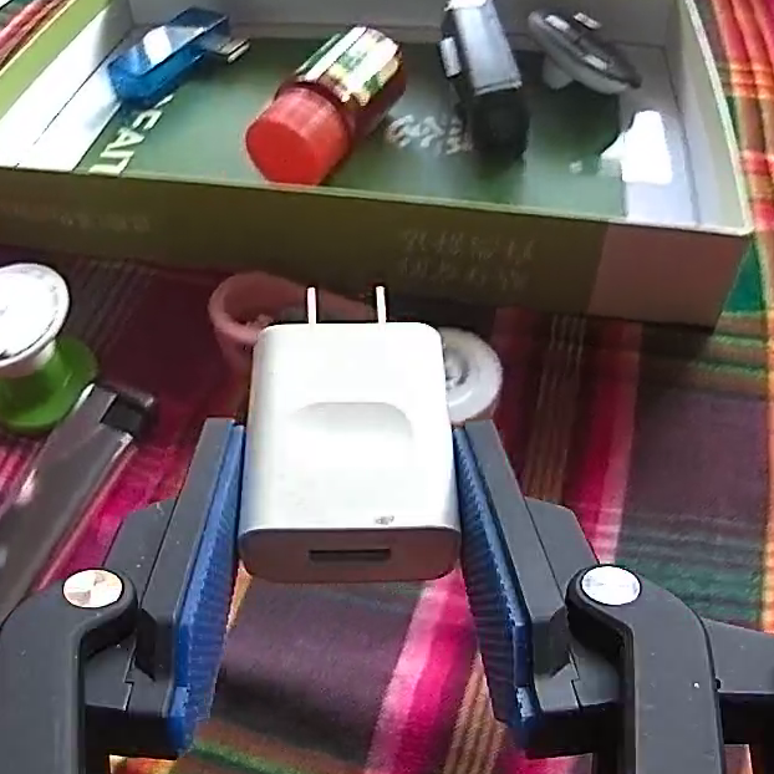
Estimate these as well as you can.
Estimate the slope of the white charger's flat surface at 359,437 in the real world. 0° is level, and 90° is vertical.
4 deg

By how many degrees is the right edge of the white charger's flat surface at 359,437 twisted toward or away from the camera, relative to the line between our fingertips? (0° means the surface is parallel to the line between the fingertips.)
toward by 2 deg

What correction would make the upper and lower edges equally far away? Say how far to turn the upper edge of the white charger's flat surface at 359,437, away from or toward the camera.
turn it toward the camera by 32 deg

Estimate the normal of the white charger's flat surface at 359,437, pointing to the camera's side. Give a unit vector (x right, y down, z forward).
(0.01, -0.58, -0.81)

